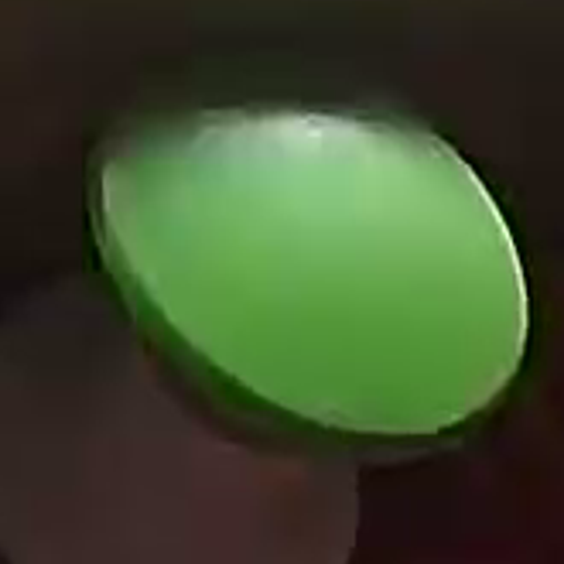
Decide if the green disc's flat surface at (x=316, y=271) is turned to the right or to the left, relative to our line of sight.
right
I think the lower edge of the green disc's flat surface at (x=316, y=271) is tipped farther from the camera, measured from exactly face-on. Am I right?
no
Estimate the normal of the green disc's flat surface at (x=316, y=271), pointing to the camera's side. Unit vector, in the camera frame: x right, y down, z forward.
(0.44, -0.57, -0.69)
